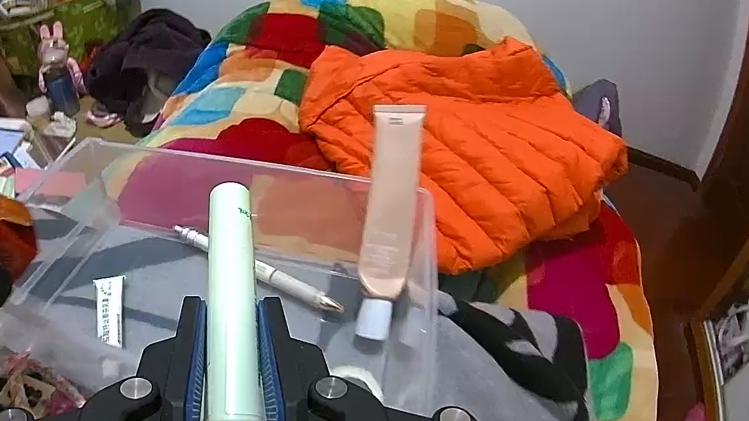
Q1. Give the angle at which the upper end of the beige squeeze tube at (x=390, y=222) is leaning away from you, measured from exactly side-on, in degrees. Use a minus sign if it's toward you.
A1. 6

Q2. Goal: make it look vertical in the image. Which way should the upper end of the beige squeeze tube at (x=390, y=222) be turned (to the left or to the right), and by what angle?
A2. Turn it 7° to the left

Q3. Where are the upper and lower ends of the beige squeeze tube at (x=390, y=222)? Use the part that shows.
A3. (x=399, y=104) and (x=371, y=339)

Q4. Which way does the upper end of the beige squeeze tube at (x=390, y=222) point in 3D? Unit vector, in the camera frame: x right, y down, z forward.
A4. (0.12, -0.99, 0.13)

